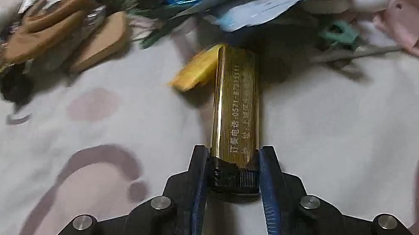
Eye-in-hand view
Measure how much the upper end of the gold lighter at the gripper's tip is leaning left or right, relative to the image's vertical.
1° right

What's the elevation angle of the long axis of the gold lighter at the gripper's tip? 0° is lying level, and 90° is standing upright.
2°

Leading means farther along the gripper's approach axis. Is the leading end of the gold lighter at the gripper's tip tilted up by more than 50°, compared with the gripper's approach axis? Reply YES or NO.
NO

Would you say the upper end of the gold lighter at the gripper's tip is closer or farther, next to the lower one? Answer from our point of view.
farther

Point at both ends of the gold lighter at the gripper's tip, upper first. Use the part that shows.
column 237, row 46 and column 234, row 194

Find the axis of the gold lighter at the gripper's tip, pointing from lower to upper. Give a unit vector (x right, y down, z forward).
[0.07, -0.89, 0.45]

